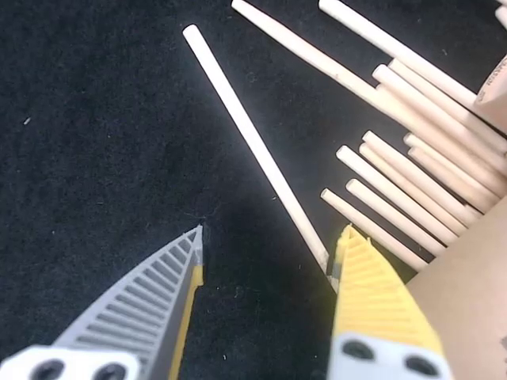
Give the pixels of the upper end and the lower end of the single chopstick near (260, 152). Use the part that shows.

(187, 27) and (329, 269)

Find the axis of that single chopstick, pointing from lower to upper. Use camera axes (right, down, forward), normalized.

x=-0.51, y=-0.85, z=-0.09

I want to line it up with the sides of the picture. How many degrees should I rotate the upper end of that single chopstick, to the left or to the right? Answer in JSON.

{"turn": "right", "degrees": 31}

